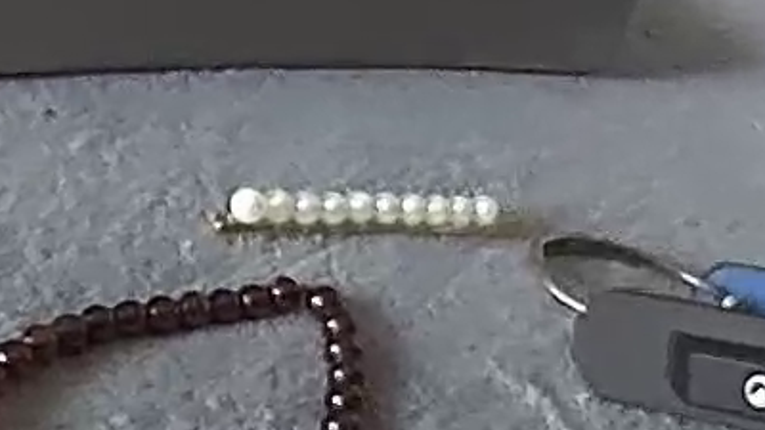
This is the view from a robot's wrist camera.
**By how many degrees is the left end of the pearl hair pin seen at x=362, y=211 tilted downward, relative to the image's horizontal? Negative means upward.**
-1

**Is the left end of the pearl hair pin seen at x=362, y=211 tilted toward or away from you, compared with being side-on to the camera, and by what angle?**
31 degrees toward

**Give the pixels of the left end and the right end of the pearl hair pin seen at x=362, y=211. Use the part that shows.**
x=213, y=209 and x=511, y=215

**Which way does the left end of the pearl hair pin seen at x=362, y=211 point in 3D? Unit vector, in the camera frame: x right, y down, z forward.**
x=-0.85, y=-0.01, z=-0.53

